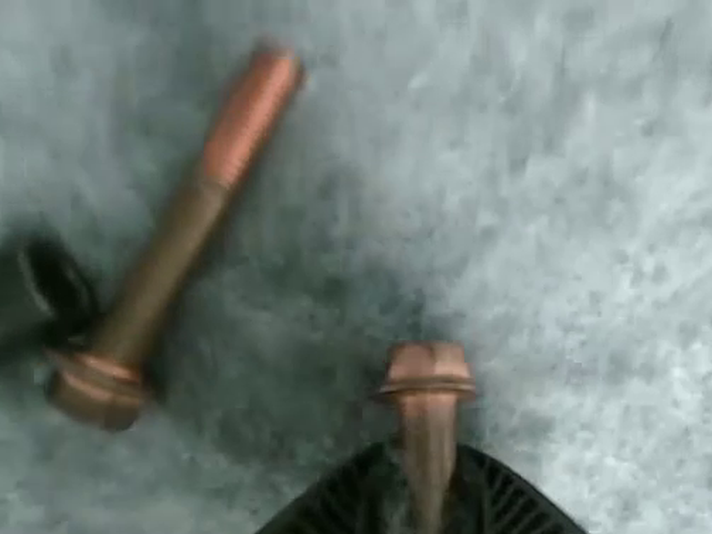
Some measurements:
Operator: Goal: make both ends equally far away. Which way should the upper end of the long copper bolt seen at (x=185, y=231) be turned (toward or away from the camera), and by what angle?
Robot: turn it 2 degrees toward the camera
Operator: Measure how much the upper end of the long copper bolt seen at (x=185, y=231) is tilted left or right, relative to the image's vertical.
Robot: 29 degrees right
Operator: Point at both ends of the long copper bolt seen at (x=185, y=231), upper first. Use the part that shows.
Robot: (x=286, y=49) and (x=80, y=420)
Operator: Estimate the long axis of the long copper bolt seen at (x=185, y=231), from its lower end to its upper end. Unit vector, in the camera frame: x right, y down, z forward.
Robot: x=0.46, y=-0.88, z=0.11
